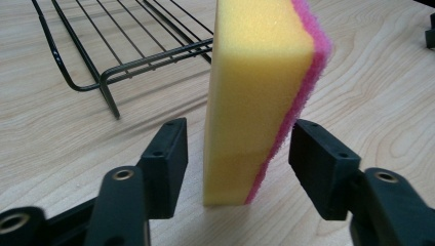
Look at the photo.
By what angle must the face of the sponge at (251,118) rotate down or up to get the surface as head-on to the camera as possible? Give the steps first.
Normal (right, down, forward): [-0.05, 0.74, -0.68]
Result: Turn it up by 46°.
